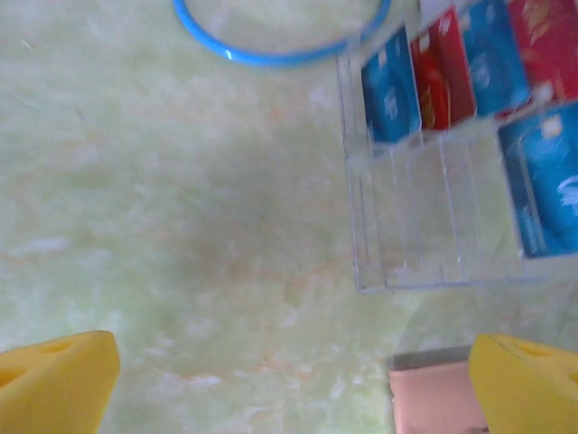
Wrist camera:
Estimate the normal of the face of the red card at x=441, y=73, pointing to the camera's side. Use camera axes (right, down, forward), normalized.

[-0.79, -0.12, -0.60]

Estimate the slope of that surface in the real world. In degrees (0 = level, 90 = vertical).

66°

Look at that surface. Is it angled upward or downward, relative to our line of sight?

Upward

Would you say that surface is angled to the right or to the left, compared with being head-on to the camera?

To the left

